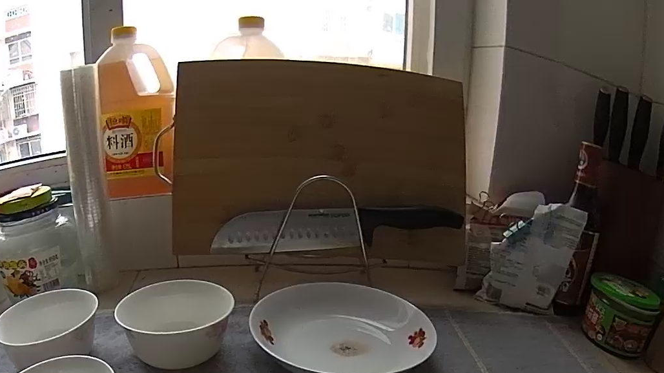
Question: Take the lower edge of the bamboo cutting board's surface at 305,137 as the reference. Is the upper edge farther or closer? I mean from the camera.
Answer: farther

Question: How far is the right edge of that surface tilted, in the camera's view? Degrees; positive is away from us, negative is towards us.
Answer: 6

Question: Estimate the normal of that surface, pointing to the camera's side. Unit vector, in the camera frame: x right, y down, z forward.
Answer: [0.15, -0.16, -0.98]

